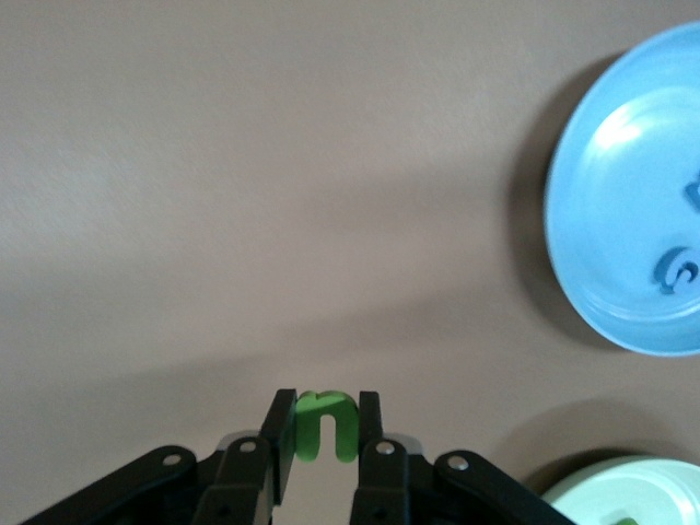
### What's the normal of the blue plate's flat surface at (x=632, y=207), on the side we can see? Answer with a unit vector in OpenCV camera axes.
(0.15, 0.16, -0.98)

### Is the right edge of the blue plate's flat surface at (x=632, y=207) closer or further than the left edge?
further

